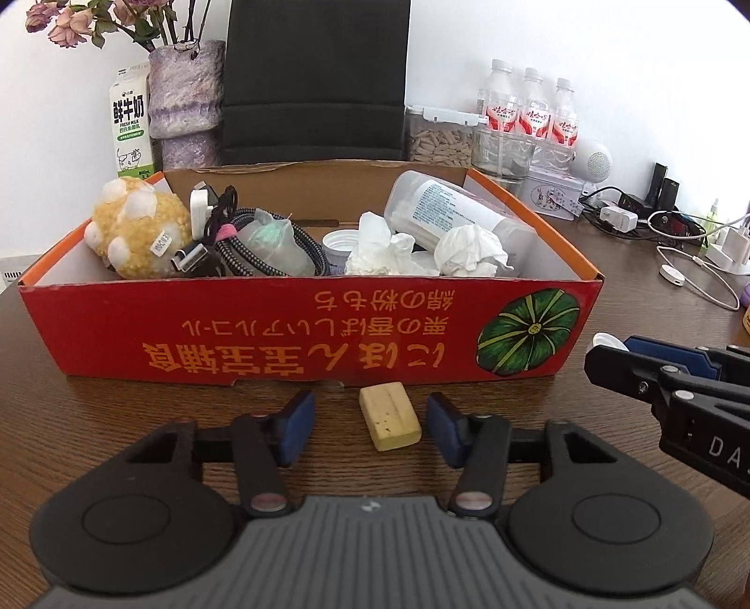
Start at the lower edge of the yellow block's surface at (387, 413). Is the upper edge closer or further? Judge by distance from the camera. further
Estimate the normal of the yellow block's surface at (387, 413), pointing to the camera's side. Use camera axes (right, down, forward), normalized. (0.05, -0.79, -0.61)
